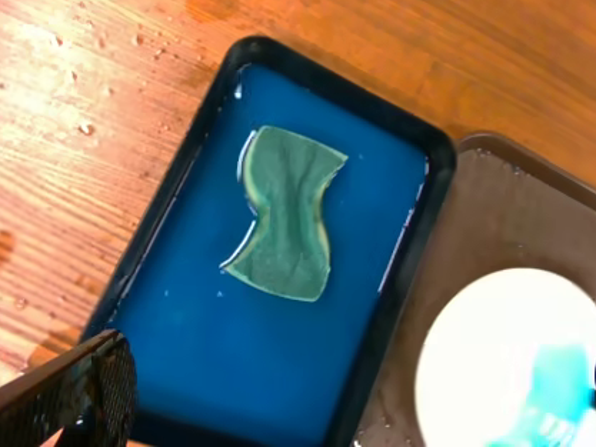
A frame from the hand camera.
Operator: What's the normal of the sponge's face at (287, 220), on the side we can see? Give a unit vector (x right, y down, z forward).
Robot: [0.08, -0.01, -1.00]
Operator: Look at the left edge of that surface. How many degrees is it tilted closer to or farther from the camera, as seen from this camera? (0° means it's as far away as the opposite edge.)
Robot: 3 degrees closer to the camera
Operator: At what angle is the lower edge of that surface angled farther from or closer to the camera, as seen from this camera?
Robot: 1 degree closer to the camera
